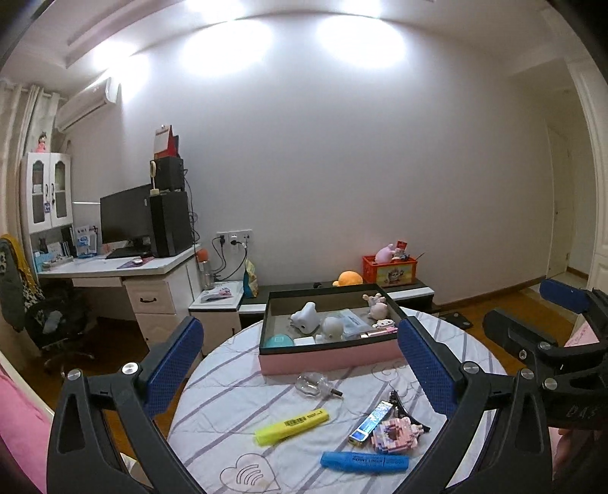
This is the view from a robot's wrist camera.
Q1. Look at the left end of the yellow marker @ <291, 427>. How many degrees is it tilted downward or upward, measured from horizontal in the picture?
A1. 21° down.

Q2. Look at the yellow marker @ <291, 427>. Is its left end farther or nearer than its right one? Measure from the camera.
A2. Nearer.

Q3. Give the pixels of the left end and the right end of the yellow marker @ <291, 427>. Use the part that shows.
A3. <254, 440> and <327, 412>

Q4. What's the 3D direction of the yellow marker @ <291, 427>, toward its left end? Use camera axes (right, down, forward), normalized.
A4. (-0.88, 0.14, -0.45)

